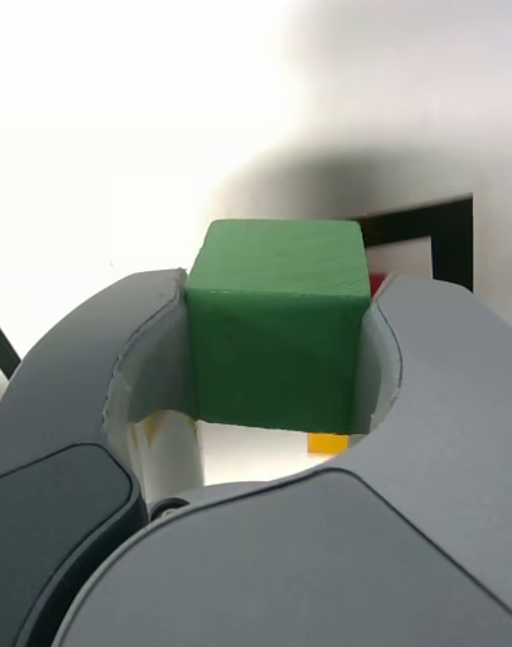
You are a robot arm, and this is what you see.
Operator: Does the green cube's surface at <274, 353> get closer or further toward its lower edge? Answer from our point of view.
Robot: further
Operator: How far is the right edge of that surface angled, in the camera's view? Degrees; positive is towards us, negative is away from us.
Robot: 7
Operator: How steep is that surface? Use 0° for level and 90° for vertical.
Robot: 8 degrees
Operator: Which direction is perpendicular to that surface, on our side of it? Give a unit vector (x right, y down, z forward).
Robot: x=-0.13, y=0.51, z=-0.85
